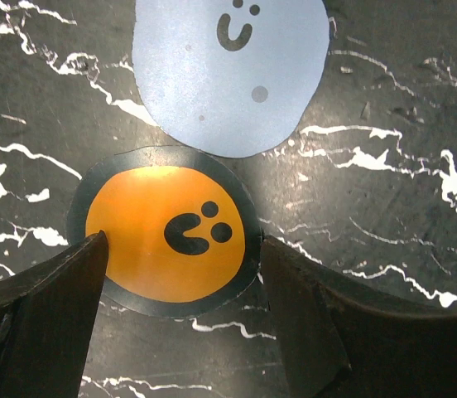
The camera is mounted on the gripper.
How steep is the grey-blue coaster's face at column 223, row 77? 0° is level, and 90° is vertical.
1 degree.

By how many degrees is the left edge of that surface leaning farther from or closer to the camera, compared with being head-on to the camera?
Closer by 5 degrees.

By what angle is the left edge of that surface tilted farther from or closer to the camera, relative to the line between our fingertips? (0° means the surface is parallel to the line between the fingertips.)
Farther by 1 degree.

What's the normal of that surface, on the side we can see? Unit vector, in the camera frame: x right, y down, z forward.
(0.10, 0.18, -0.98)

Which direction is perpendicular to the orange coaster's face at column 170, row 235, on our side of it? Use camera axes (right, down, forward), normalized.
(0.10, 0.17, -0.98)

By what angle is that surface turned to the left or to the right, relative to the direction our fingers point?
Left by 2 degrees.

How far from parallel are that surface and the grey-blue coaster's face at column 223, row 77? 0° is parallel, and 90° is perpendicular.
1 degree.

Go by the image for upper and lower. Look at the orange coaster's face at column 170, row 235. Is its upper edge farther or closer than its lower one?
Closer.

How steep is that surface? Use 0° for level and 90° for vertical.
0 degrees.

